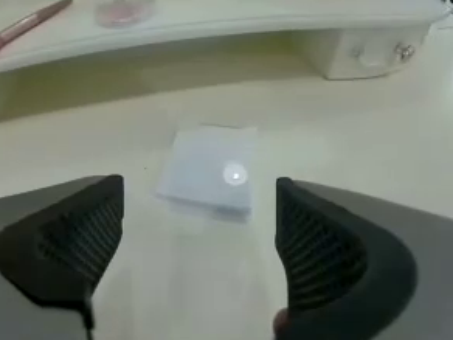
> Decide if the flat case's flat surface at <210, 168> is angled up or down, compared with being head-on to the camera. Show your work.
Normal (right, down, forward): (0.04, -0.48, -0.88)
Result: Up.
